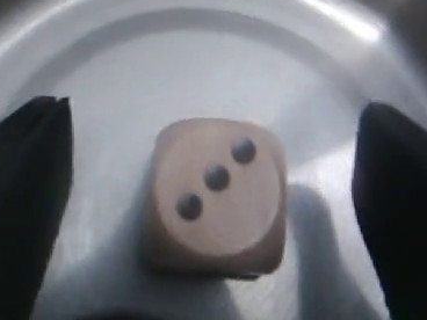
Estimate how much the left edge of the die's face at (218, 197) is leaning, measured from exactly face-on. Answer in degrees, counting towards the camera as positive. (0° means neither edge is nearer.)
6
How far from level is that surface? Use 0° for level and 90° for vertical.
6 degrees.
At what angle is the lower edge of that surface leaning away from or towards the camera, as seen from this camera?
6 degrees towards.
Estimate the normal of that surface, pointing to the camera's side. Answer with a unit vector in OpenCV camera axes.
(0.10, -0.16, -0.98)
